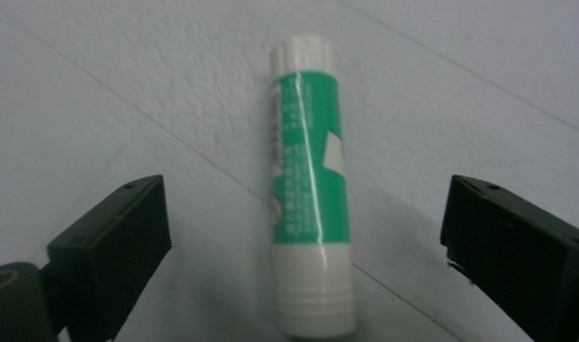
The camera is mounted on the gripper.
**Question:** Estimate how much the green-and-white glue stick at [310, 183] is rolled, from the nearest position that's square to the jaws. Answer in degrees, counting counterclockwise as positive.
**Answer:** 2

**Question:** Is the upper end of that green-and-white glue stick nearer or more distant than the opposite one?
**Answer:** more distant

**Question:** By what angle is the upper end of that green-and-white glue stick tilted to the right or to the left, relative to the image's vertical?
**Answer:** left by 2 degrees

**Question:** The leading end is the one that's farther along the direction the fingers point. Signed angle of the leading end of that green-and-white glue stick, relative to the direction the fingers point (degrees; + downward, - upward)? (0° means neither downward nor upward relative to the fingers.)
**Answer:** -63

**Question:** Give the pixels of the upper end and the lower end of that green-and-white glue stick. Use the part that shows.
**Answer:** [304, 35] and [317, 337]

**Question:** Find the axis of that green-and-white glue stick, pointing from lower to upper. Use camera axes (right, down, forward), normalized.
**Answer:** x=-0.03, y=-0.99, z=0.16

